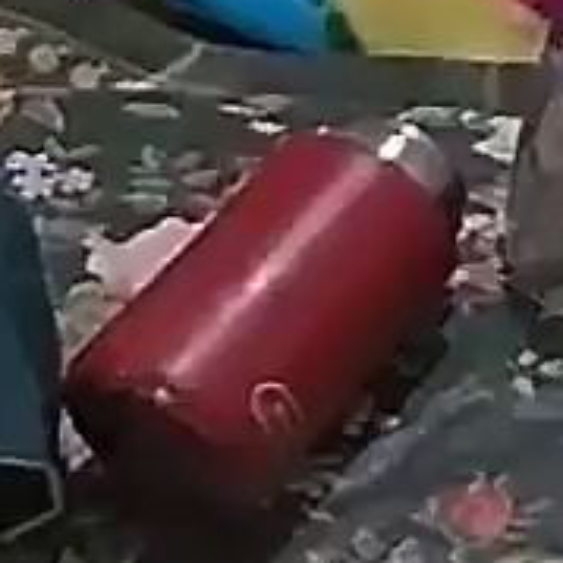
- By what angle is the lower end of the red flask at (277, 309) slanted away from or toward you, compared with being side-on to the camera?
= Toward by 33°
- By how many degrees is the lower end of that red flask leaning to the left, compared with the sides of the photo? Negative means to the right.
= 38
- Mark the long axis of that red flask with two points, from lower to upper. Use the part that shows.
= (133, 489) and (418, 124)
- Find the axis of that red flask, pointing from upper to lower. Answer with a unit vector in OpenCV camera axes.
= x=-0.50, y=0.67, z=-0.55
